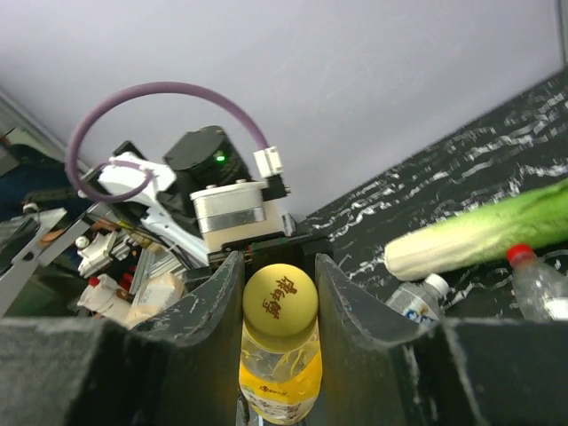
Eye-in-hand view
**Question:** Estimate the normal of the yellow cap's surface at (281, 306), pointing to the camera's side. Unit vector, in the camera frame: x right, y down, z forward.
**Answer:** x=0.06, y=-0.50, z=-0.86

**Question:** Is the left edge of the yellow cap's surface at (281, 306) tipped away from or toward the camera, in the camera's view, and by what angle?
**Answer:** toward by 3 degrees

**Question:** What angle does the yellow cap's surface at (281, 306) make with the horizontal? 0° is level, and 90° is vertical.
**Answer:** 40 degrees

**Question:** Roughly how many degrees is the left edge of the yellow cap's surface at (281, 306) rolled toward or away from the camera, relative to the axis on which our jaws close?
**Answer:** toward by 4 degrees

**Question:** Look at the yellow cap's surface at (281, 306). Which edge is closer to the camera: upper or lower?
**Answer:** lower

